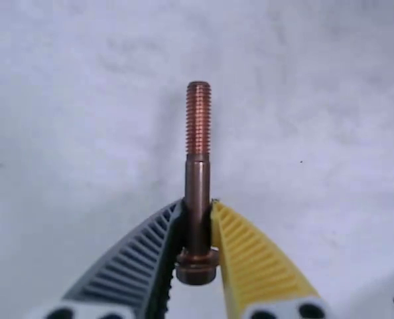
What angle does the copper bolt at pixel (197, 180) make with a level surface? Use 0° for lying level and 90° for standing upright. 20°
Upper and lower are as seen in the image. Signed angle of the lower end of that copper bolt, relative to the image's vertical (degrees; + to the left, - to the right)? 0
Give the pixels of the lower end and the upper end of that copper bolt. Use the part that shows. (196, 284) and (198, 81)
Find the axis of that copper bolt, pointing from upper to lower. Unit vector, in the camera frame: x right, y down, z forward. (-0.01, 1.00, 0.06)
